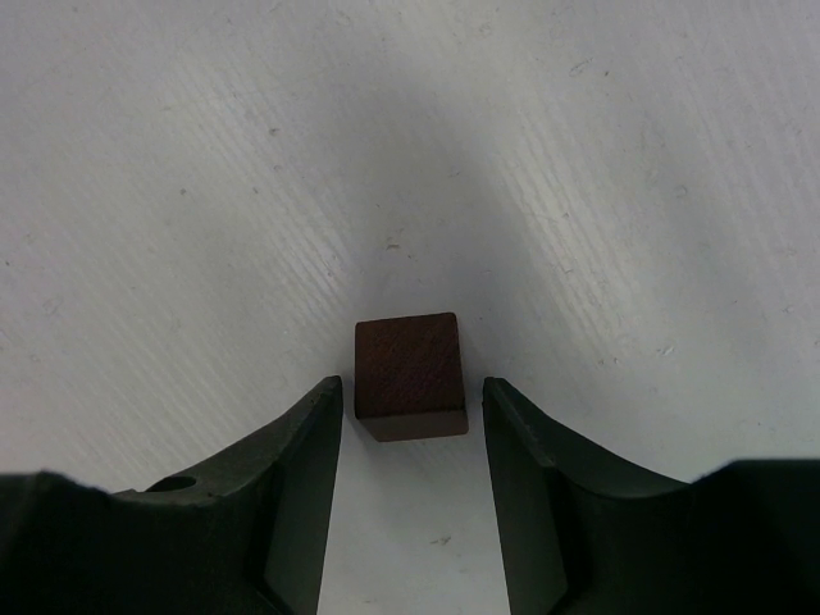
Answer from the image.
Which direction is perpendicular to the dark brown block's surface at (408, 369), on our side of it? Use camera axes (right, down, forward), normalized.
[-0.09, -0.40, -0.91]

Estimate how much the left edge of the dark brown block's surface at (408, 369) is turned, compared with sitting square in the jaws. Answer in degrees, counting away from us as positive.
4

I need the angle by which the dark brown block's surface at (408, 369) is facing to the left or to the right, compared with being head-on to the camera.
5 degrees left.

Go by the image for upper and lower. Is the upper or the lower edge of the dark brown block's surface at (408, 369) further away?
Upper.

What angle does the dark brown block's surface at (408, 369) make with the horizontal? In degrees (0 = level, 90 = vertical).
41 degrees.

